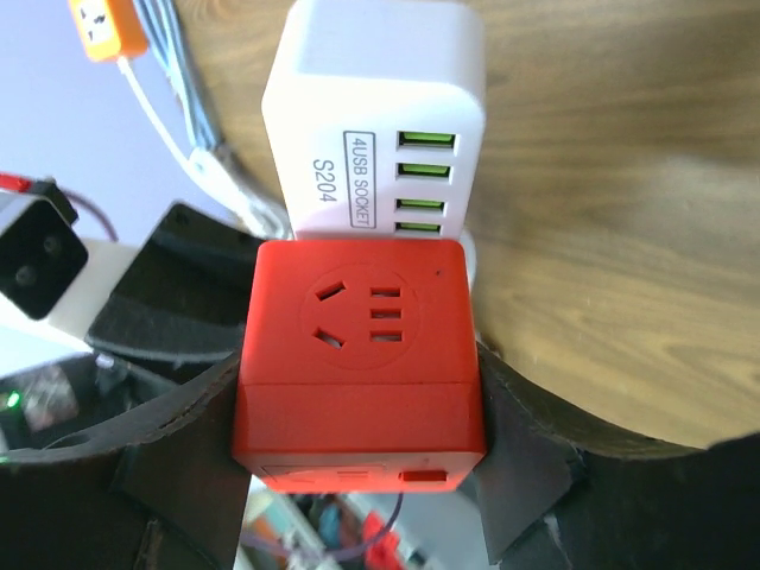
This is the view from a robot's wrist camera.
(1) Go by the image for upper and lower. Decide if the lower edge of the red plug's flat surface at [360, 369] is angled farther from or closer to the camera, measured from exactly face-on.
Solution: Closer
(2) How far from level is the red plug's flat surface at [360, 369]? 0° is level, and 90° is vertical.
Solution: 79°
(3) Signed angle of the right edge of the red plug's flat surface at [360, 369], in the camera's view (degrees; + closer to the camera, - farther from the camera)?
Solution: 2
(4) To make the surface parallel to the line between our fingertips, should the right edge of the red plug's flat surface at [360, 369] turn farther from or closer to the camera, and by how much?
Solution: Turn it closer to the camera by 1°
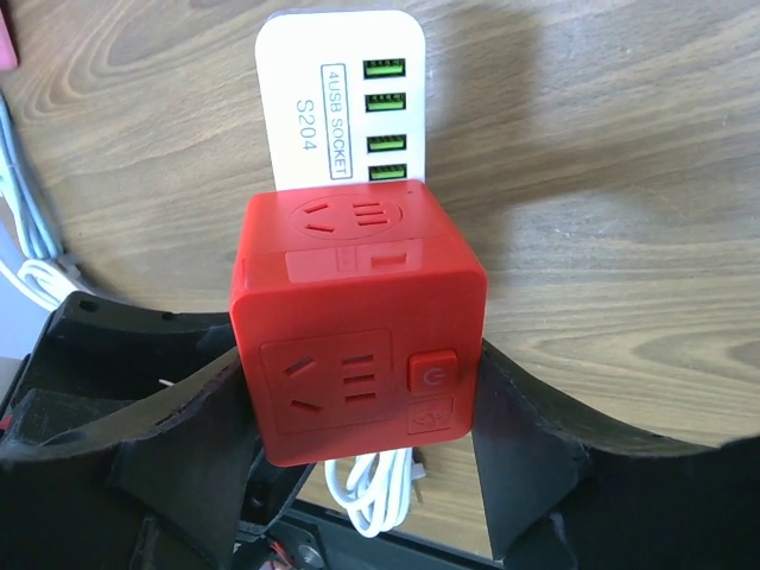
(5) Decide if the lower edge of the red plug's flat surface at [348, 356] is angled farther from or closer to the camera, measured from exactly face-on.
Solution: Farther
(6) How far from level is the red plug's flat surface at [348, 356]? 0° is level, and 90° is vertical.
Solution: 36°
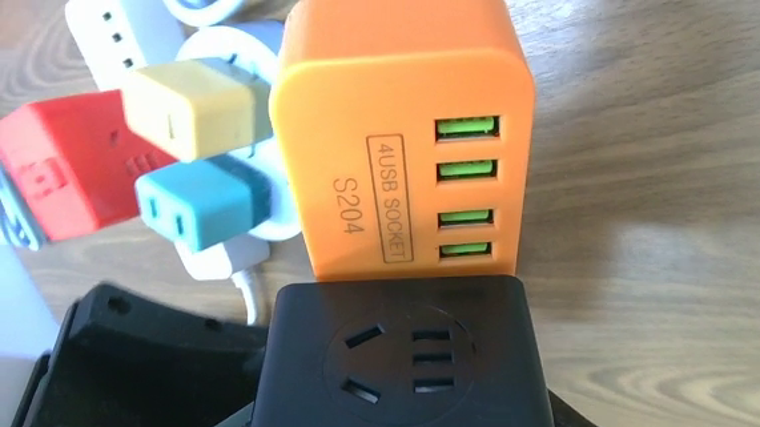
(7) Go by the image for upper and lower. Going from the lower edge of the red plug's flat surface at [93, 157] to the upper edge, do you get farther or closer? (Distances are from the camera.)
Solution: Farther
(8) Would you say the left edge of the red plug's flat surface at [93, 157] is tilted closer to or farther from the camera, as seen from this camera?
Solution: Closer
